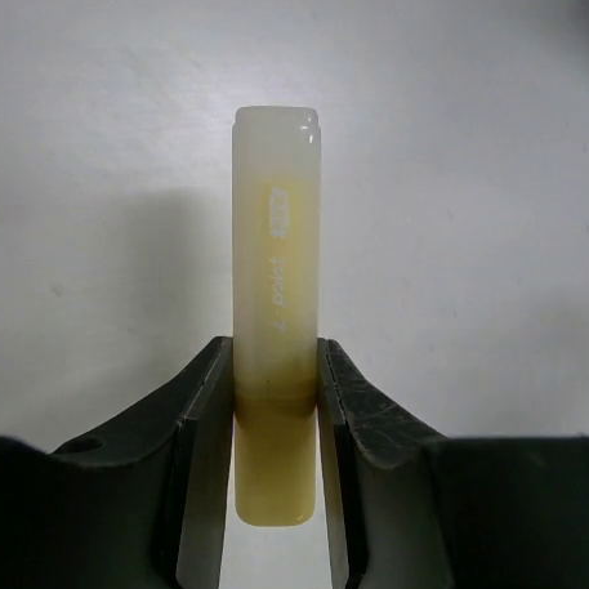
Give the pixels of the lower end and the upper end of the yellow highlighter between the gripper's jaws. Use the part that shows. (276, 525) and (273, 107)
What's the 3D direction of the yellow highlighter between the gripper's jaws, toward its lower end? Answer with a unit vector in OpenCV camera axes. [0.01, 1.00, 0.04]
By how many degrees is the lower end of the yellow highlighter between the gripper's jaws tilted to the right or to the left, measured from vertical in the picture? 0°.
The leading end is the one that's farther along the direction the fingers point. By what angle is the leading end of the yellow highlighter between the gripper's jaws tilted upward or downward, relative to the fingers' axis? Upward by 42°.
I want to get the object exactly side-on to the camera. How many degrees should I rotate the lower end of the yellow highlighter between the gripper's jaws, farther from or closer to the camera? Turn it closer to the camera by 5°.
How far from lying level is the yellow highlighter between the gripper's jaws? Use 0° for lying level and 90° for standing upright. 2°.
